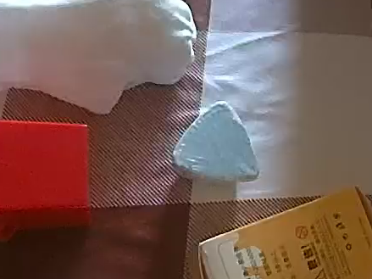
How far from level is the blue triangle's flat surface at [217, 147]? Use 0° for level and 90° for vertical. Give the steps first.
Normal (right, down, forward): (0.19, -0.32, -0.93)
Up: (0.10, -0.32, -0.94)
Result: 5°

